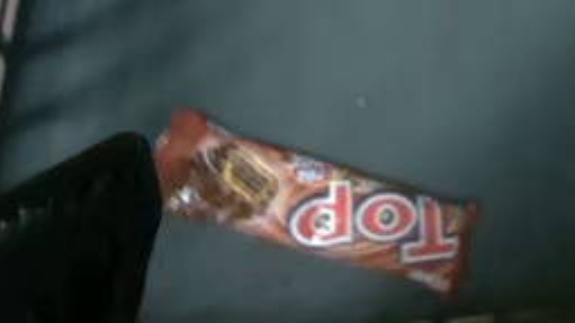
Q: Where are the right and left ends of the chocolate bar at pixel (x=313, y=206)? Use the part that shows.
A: (x=467, y=253) and (x=152, y=155)
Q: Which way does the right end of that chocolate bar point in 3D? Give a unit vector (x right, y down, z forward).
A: [0.94, 0.33, 0.10]
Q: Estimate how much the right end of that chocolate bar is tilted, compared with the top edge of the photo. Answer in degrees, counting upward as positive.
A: -17
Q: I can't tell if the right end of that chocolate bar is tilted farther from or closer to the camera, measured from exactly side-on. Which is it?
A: Farther
